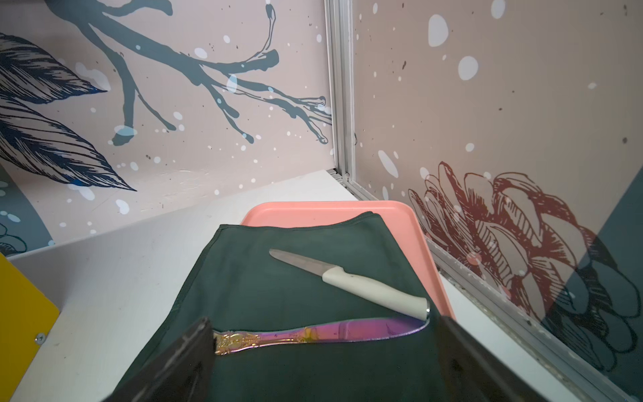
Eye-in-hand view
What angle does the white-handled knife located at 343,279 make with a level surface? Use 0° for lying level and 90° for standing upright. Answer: 2 degrees.
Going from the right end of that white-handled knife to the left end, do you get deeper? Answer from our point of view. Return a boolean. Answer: True
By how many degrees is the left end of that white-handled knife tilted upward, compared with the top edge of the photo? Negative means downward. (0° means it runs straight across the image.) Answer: 22
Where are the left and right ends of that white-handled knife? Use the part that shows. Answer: 270,249 and 428,313
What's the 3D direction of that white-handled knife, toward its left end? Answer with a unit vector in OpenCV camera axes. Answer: x=-0.83, y=-0.17, z=0.53
